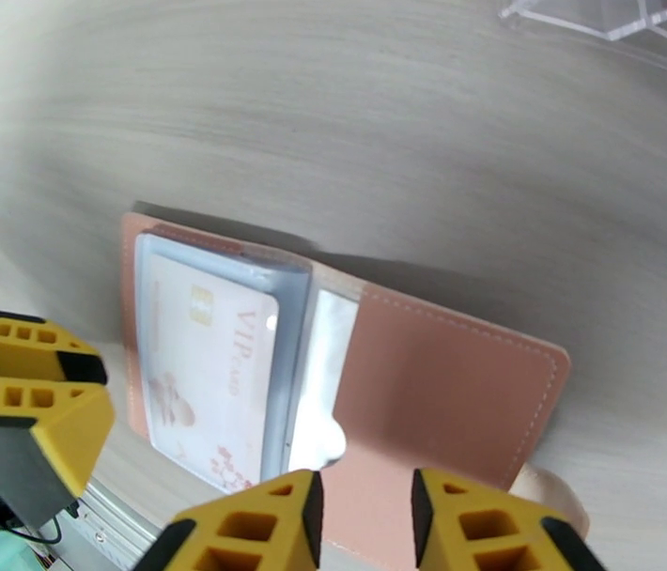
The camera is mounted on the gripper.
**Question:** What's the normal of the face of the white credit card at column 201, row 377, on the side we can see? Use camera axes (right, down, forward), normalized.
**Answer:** [-0.37, 0.20, -0.91]

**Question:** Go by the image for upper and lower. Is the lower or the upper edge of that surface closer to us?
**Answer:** Upper.

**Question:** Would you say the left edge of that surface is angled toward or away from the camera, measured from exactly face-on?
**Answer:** Away.

